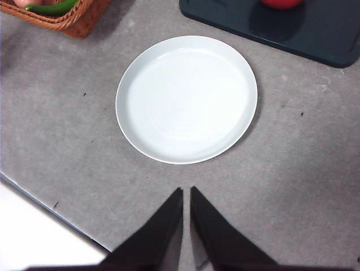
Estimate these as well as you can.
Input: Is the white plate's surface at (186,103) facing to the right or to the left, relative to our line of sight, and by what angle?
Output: 9 degrees to the left
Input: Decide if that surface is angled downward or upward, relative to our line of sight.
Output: upward
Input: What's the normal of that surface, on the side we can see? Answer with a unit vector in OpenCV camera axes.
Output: (-0.16, -0.33, -0.93)
